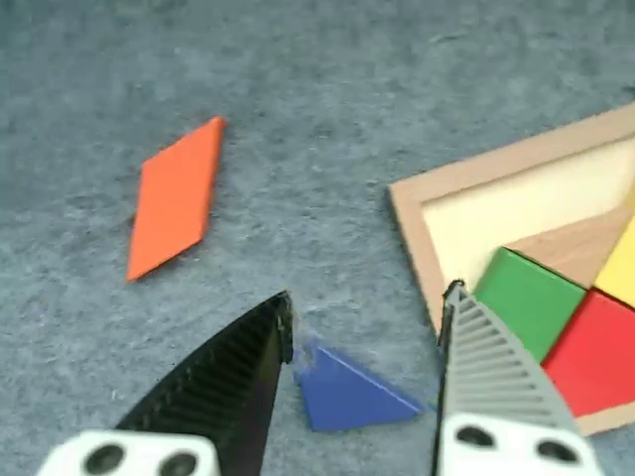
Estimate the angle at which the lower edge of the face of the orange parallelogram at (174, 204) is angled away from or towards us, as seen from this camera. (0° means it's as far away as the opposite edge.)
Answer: Away by 4°.
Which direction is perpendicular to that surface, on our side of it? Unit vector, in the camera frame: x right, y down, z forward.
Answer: (-0.05, 0.13, -0.99)
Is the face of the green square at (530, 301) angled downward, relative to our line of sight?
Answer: Yep.
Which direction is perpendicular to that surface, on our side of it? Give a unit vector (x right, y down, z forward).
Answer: (-0.02, 0.17, -0.99)
